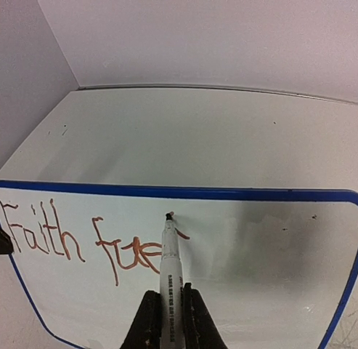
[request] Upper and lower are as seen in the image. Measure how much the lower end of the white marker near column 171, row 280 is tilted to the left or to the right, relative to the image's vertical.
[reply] Right by 1°
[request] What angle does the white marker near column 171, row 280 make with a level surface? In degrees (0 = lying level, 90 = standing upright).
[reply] 28°
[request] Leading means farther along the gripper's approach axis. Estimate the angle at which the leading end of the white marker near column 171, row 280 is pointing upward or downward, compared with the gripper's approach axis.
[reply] Down by 6°
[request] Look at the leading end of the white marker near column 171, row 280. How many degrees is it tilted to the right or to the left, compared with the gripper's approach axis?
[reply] Left by 1°
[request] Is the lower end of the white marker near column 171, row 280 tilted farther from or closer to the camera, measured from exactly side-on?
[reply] Closer
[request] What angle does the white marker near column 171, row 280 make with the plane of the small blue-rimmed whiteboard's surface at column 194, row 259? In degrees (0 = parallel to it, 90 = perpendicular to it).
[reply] 72°
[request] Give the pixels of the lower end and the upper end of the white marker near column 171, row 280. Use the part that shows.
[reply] column 173, row 348 and column 169, row 212
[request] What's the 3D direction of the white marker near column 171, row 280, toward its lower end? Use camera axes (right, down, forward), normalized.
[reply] [0.04, 0.34, -0.94]
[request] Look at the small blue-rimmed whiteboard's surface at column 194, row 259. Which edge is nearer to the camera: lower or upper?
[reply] Upper
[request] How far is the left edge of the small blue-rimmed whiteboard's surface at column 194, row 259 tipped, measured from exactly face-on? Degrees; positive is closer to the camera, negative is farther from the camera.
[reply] -15
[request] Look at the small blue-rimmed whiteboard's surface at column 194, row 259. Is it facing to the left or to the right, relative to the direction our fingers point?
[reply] Left
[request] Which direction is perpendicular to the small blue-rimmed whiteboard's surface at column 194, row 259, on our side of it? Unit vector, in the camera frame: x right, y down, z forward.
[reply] [-0.26, 0.30, -0.92]
